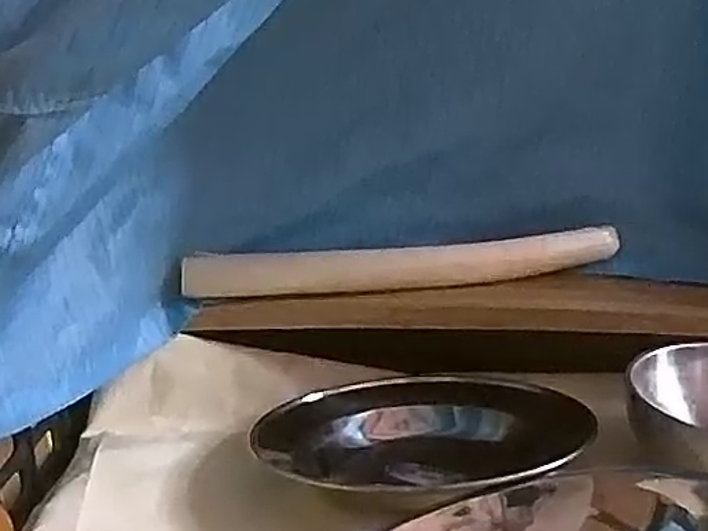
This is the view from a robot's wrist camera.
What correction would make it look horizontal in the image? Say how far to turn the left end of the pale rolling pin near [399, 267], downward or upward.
turn it up by 5 degrees
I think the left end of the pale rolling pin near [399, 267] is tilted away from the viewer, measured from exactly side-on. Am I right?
no
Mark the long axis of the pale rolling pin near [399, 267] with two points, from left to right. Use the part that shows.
[180, 289] and [620, 255]
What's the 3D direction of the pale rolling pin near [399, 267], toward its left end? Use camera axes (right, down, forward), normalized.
(-0.98, 0.08, -0.20)
